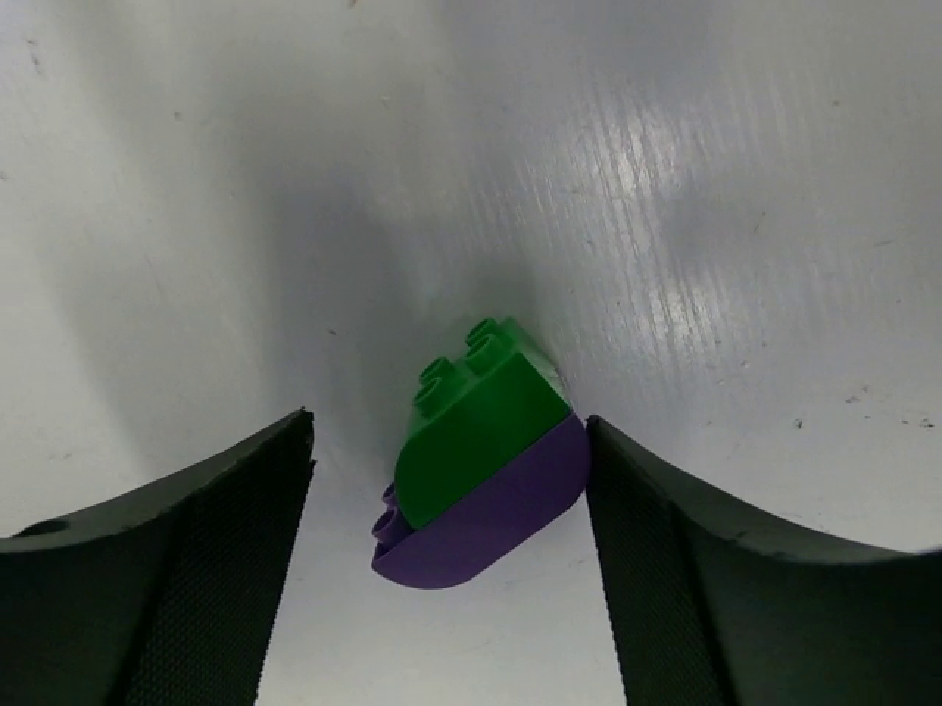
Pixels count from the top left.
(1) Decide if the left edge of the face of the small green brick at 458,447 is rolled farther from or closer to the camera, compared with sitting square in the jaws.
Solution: Farther.
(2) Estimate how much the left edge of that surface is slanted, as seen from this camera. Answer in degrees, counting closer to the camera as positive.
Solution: -10
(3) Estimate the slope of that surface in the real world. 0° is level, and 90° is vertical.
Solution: 18 deg.
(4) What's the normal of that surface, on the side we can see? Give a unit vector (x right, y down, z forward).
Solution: (-0.16, 0.03, -0.99)
